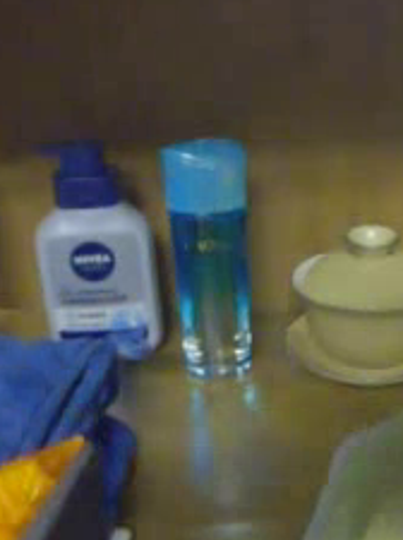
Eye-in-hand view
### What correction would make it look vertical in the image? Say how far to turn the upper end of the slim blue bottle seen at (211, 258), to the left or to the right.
Turn it right by 4°

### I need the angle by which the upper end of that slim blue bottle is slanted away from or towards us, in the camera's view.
Towards by 28°

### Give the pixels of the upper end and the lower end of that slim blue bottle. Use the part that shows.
(204, 139) and (220, 376)

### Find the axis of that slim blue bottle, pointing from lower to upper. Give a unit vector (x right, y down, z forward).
(-0.05, -0.88, -0.47)

